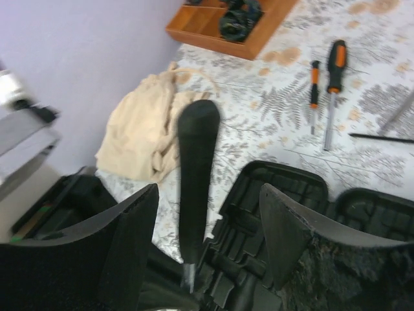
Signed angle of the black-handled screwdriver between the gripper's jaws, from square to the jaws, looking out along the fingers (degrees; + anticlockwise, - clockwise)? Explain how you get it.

Ends: upper (x=200, y=99); lower (x=188, y=292)
Axis, lower to upper (right, down, forward): x=0.07, y=-0.79, z=-0.61
Fingers: x=0.01, y=-0.76, z=0.65
Result: -5

